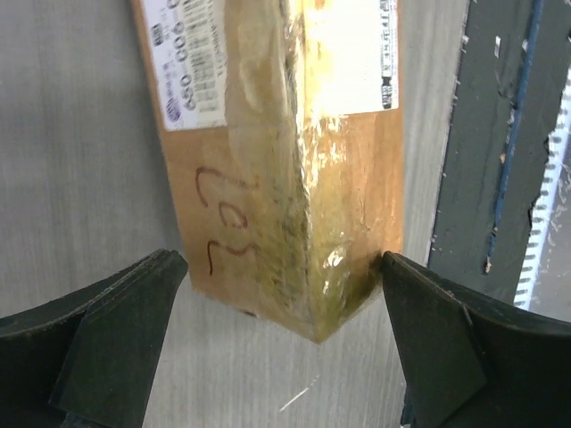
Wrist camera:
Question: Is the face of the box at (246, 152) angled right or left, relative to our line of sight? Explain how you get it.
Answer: Normal (right, down, forward): [-0.60, 0.28, -0.75]
Result: left

